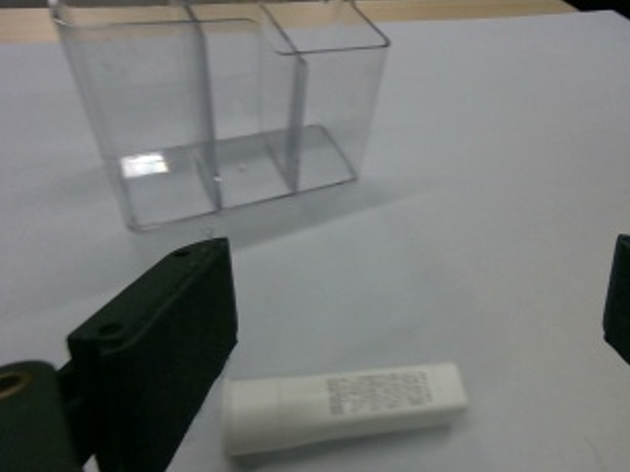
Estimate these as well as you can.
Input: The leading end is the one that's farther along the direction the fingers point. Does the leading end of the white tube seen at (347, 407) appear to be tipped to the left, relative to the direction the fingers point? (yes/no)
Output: No.
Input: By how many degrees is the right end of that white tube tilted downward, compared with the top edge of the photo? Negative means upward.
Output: -7
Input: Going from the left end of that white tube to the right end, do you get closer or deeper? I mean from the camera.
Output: Deeper.
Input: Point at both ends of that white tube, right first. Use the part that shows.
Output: (466, 393) and (222, 422)
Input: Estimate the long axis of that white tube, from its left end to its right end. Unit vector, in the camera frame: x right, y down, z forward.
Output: x=0.99, y=0.01, z=0.17
